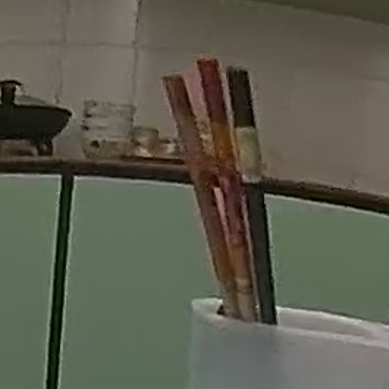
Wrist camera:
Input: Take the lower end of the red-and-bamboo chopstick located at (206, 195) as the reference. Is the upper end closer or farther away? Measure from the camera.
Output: Closer
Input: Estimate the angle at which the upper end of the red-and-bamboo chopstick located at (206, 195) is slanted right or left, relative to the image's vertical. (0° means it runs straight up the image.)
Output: 15 deg left
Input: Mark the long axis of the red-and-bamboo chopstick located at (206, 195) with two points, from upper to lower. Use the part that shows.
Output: (172, 74) and (236, 318)
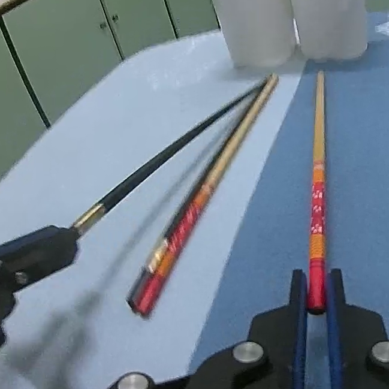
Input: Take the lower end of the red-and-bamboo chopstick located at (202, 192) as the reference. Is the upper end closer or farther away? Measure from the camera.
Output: Farther away
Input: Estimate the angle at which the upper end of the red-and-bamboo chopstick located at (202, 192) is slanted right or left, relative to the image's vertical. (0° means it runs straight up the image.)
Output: 31 deg right
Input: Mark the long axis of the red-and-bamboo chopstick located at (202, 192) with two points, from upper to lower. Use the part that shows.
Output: (277, 76) and (135, 313)
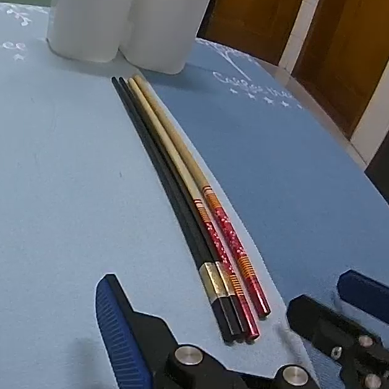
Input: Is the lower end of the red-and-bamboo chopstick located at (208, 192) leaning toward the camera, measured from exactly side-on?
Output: Yes
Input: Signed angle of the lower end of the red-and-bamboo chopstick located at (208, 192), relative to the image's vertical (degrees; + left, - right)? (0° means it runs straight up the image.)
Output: -29
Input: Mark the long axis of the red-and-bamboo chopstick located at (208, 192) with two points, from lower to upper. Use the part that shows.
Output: (266, 315) and (135, 75)
